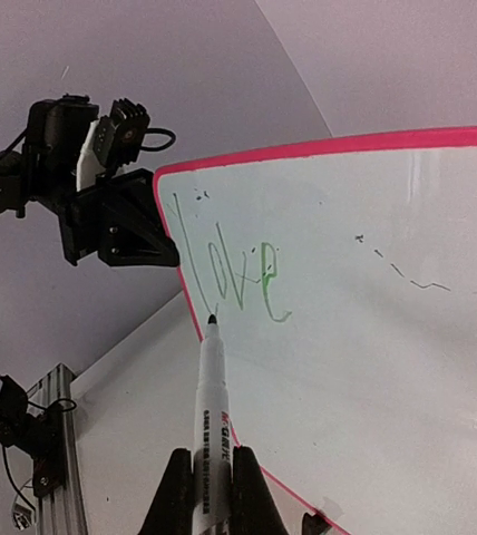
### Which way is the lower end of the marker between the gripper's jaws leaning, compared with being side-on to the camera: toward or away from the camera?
Toward

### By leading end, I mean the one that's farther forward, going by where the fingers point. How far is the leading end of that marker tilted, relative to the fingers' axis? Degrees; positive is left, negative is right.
0

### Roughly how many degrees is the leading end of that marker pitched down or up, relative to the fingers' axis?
Down by 3°

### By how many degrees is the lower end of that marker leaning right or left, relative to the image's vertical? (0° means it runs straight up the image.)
0°

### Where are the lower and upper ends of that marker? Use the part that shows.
<214, 534> and <212, 315>

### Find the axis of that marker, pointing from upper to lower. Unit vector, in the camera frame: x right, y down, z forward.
x=0.07, y=0.40, z=-0.91

